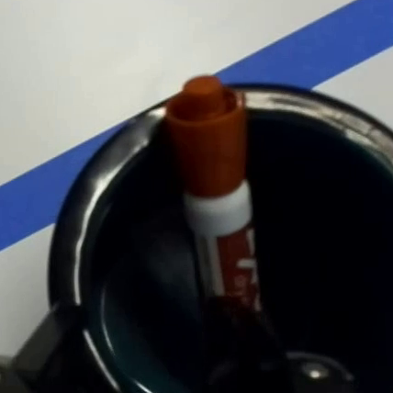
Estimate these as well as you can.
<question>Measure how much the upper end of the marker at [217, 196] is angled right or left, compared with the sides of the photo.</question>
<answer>Left by 8 deg</answer>
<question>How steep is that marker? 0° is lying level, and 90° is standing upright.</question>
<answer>45 deg</answer>
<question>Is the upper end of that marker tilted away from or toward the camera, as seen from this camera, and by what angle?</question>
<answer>Toward by 35 deg</answer>
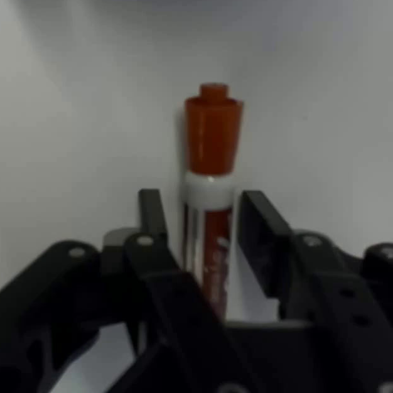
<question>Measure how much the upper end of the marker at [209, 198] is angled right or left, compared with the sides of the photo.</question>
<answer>Right by 2 deg</answer>
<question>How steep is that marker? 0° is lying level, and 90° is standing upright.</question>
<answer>3 deg</answer>
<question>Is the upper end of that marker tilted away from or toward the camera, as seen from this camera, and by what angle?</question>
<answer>Toward by 23 deg</answer>
